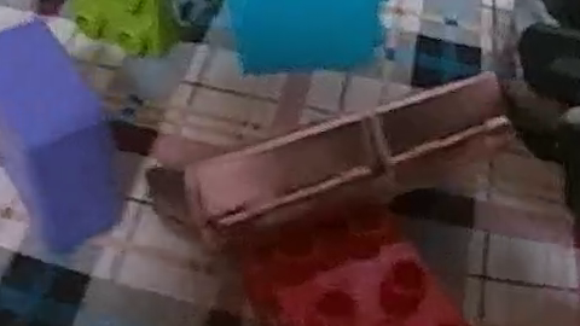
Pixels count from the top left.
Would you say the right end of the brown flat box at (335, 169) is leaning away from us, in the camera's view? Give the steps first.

Ends: right (508, 109); left (161, 226)
Axis, left to right (right, down, forward): (0.90, -0.29, 0.34)
Result: yes

